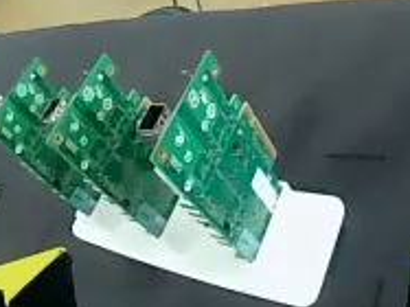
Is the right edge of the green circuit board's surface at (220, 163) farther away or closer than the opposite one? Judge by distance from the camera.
farther away
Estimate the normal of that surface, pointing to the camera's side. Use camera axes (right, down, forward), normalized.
(0.81, 0.11, -0.58)
